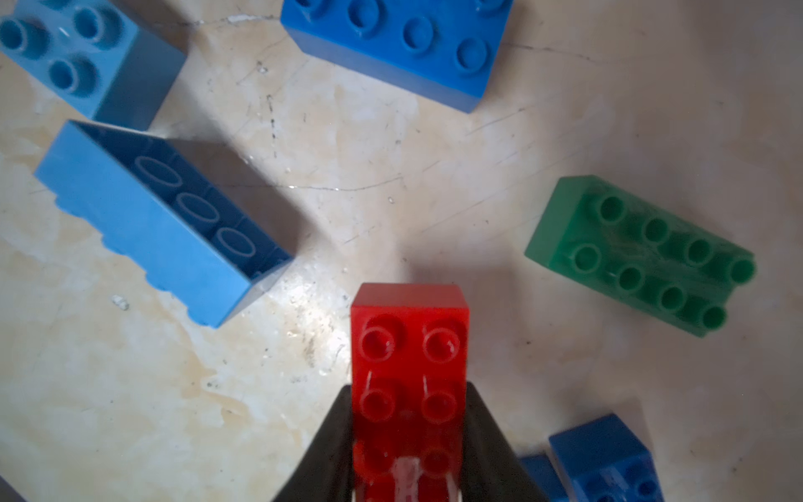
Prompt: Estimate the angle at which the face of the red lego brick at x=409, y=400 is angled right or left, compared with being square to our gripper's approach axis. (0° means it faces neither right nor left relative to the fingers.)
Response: 0°.

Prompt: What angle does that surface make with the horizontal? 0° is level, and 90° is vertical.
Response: 6°.

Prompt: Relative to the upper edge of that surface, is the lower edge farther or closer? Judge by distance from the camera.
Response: Farther.

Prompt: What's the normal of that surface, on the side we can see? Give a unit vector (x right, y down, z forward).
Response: (-0.01, 0.09, -1.00)

